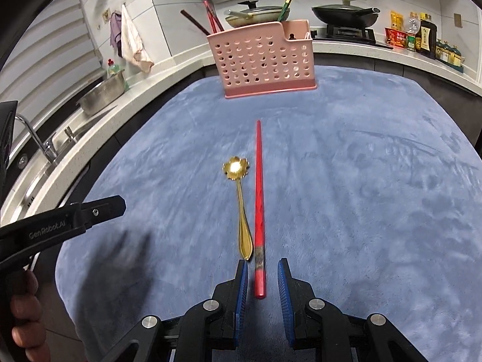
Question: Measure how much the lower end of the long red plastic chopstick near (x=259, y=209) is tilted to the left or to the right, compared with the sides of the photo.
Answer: 0 degrees

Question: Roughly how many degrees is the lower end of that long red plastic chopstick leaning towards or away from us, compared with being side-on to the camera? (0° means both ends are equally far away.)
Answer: 47 degrees towards us

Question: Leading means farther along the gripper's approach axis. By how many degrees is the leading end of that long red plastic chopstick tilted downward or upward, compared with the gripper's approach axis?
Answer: 40 degrees upward

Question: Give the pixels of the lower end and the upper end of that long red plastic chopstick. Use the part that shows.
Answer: (x=260, y=299) and (x=258, y=120)

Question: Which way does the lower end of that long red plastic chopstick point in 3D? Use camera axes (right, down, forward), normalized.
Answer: x=-0.05, y=0.70, z=-0.71

